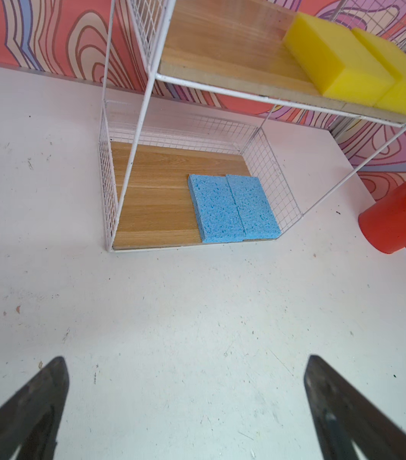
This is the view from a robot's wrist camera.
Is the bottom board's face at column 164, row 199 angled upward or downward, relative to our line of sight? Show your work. Normal (right, down, forward): x=0.40, y=-0.50, z=-0.77
Result: Upward.
